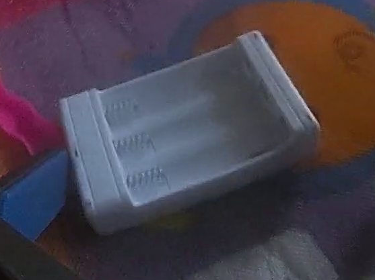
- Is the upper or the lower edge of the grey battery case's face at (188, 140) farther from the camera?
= The upper edge.
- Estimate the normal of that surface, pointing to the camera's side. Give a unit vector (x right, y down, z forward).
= x=-0.11, y=-0.53, z=-0.84
